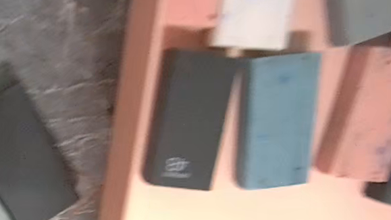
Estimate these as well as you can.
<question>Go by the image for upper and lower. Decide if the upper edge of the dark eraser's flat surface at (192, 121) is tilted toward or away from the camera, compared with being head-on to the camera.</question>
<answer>toward the camera</answer>
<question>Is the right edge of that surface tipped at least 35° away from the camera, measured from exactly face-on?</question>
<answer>no</answer>
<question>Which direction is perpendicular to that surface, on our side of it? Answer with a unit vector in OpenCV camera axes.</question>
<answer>x=0.42, y=0.12, z=-0.90</answer>
